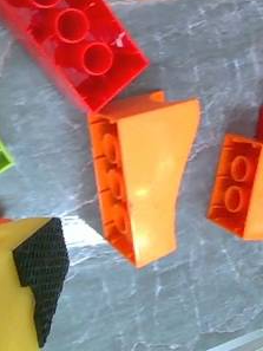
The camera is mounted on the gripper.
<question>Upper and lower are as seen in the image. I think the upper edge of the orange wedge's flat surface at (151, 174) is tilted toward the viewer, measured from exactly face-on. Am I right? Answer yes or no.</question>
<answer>Yes</answer>
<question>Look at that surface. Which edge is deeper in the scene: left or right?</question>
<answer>The right edge</answer>
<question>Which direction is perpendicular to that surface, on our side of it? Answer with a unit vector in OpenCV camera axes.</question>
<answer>x=0.45, y=0.27, z=-0.85</answer>
